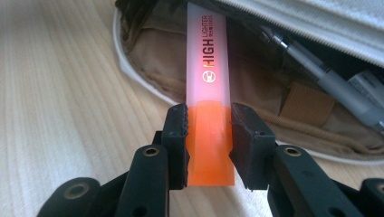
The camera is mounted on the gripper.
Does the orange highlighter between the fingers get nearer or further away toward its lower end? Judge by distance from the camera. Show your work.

Ends: lower [211, 185]; upper [205, 2]
Axis, upper to lower (right, down, forward): x=0.00, y=0.93, z=-0.37
Result: nearer

